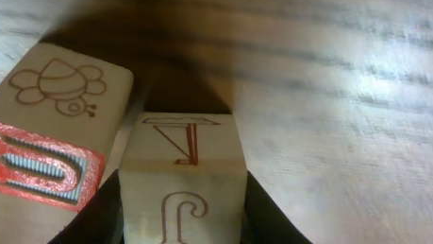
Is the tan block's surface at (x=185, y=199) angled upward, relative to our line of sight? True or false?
False.
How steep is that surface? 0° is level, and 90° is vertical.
16°.
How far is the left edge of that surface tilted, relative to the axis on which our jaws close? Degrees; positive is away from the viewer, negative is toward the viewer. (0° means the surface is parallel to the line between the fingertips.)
0
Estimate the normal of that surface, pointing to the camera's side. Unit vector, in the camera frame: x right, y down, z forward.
(0.09, 0.52, -0.85)
